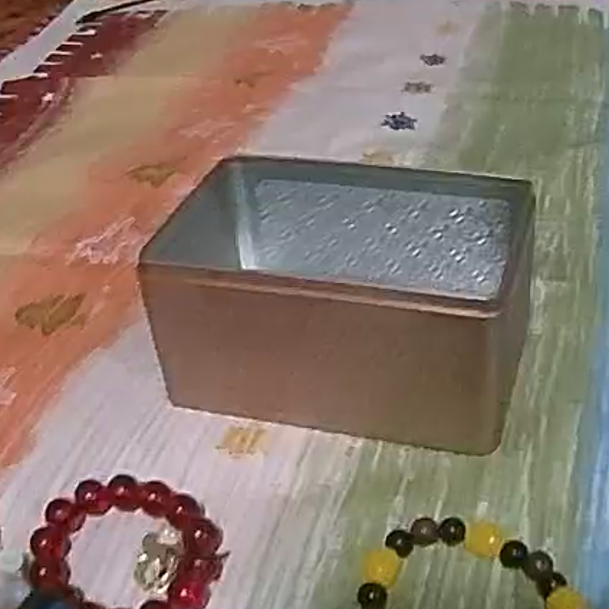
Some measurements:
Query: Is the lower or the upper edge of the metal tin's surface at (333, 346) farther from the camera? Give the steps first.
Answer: Normal (right, down, forward): (-0.34, 0.56, -0.75)
Result: The lower edge.
